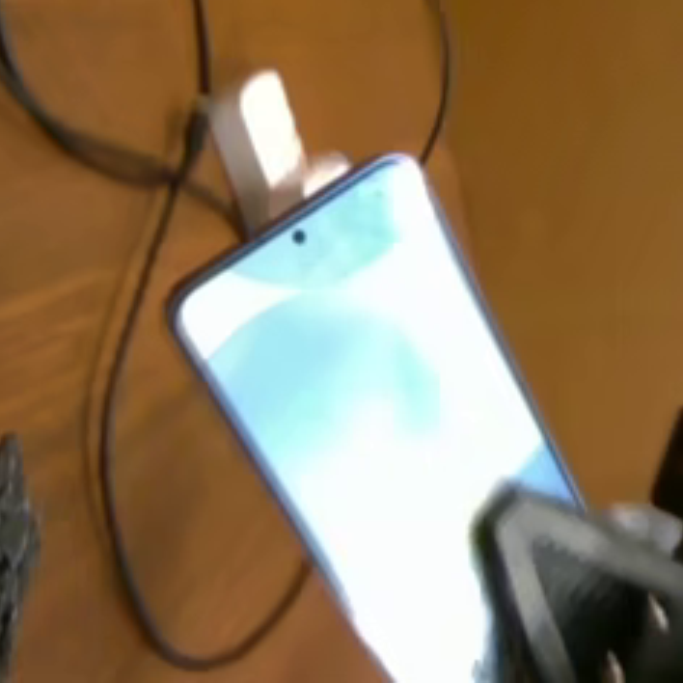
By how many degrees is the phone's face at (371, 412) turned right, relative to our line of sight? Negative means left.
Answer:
27
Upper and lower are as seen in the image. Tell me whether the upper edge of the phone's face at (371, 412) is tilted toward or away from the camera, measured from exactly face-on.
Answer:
toward
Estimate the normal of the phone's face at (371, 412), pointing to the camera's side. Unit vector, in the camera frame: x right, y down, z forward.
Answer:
x=0.41, y=0.21, z=-0.89
